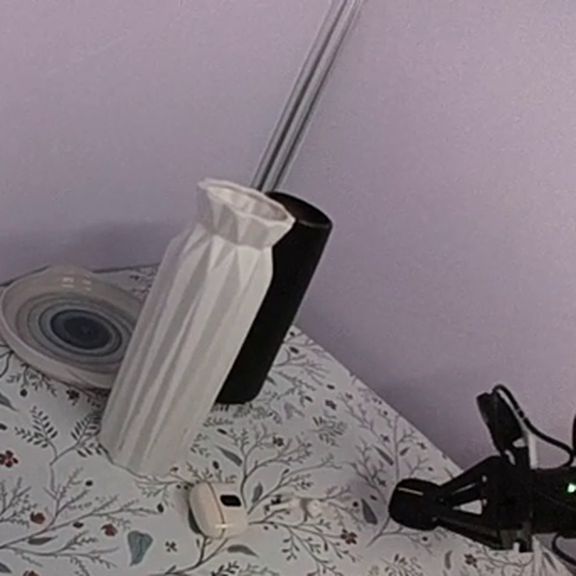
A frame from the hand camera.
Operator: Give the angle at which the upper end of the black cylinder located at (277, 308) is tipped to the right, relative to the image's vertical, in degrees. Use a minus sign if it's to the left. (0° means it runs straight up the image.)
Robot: 23
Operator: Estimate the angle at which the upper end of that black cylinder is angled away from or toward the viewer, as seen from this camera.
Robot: 24 deg toward
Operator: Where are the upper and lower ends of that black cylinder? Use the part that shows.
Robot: (319, 206) and (234, 409)
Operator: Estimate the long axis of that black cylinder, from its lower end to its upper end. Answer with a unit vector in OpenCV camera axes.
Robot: (0.36, -0.86, -0.35)
